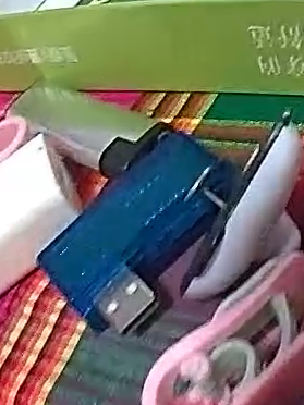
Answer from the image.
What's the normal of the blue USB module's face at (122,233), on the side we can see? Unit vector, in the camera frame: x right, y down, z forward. (-0.33, -0.56, -0.76)
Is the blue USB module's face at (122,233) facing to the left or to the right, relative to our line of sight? left
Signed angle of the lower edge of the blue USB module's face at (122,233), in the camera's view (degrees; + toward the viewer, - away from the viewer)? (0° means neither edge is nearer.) 34
